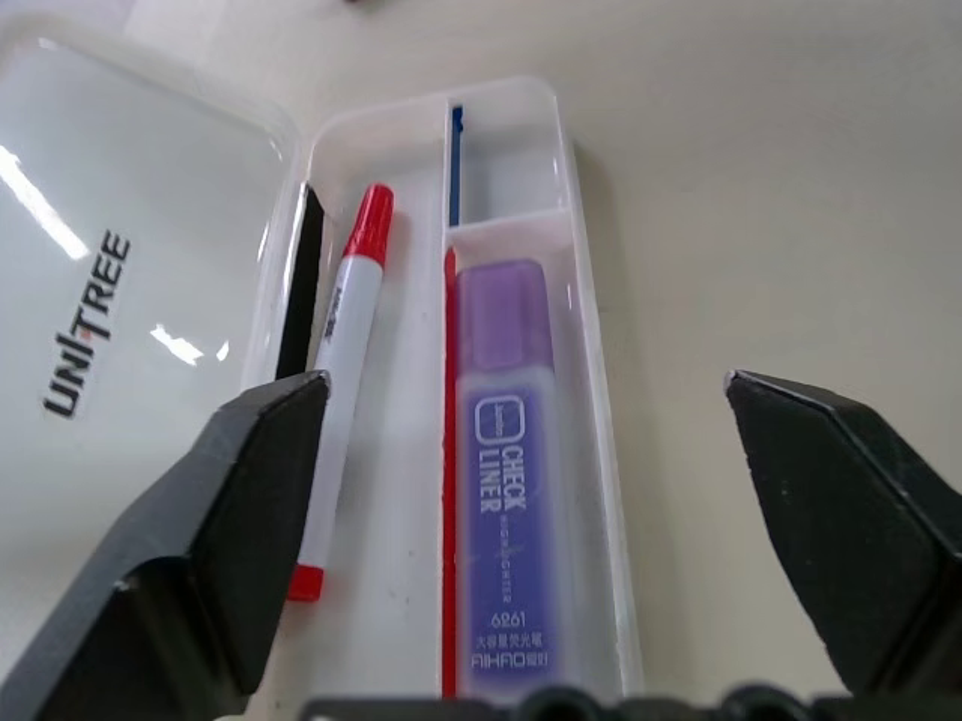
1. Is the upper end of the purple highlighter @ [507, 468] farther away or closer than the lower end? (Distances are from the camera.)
Farther away
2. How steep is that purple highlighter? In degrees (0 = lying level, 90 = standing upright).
1 degree
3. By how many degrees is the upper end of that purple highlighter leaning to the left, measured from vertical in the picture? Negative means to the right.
2
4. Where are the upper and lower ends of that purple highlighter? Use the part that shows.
[502, 261] and [514, 700]
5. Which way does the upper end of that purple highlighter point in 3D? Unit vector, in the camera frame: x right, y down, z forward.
x=-0.01, y=-0.88, z=0.47
